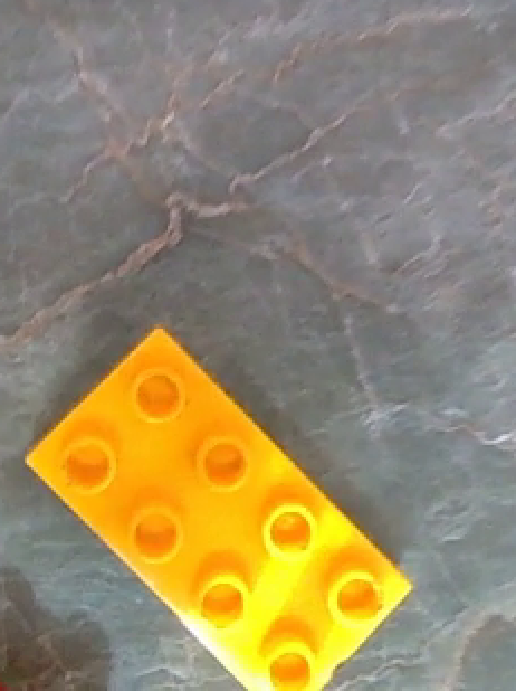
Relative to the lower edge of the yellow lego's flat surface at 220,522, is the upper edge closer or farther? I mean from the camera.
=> closer
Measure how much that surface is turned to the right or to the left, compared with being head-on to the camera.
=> 7 degrees right
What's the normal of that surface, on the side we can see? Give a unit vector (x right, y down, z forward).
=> x=0.16, y=0.08, z=-0.98
